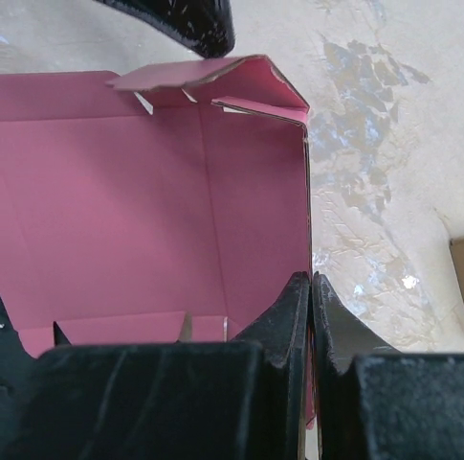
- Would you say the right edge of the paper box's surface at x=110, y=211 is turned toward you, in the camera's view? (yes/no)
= Yes.
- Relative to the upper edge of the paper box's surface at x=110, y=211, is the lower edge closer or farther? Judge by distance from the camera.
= Farther.
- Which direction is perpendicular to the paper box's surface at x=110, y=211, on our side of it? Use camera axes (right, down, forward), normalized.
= (-0.08, 0.37, -0.92)
